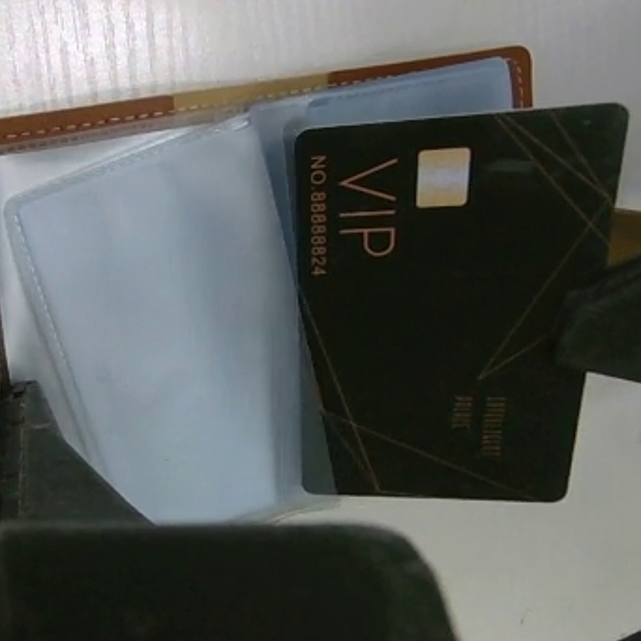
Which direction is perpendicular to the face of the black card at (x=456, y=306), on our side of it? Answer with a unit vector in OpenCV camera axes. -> [-0.01, 0.39, -0.92]
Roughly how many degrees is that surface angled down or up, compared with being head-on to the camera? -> 22 degrees down
